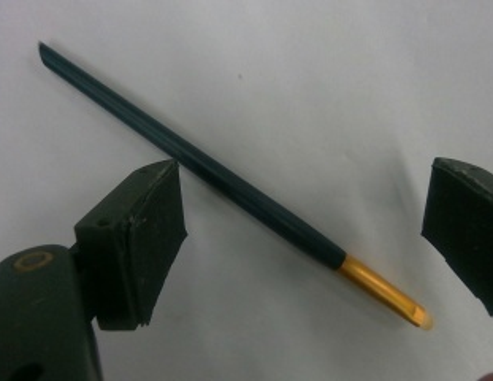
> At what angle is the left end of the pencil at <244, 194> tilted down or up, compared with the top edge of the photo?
35 degrees up.
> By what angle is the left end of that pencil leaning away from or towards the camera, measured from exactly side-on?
4 degrees towards the camera.
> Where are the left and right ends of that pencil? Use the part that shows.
<35, 49> and <432, 325>
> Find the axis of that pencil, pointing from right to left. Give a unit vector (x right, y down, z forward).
x=-0.82, y=-0.57, z=-0.04
